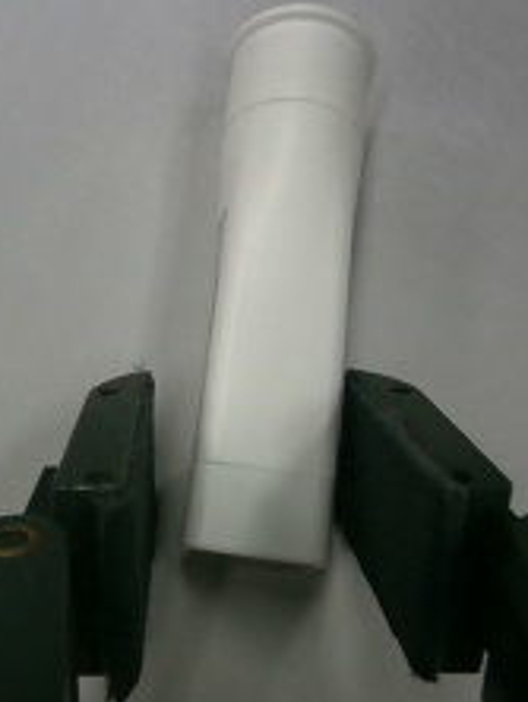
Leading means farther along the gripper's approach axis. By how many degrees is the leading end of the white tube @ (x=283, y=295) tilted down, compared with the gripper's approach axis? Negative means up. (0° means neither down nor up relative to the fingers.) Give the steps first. Ends: upper (x=311, y=4); lower (x=256, y=559)
Axis, lower to upper (right, down, forward): (0.10, -0.93, 0.36)
Fingers: (-0.10, -0.26, 0.96)
Result: -54
